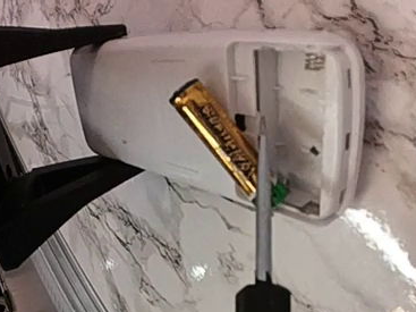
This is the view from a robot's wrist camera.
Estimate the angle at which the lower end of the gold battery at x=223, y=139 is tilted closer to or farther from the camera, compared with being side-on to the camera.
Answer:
farther by 7 deg
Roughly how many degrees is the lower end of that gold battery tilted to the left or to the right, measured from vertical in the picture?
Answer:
right by 36 deg
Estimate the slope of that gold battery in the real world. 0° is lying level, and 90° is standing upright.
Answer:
27 deg
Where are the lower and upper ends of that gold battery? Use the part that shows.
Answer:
x=262, y=193 and x=183, y=85
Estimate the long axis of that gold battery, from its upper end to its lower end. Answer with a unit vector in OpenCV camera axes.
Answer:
[0.59, 0.80, 0.14]
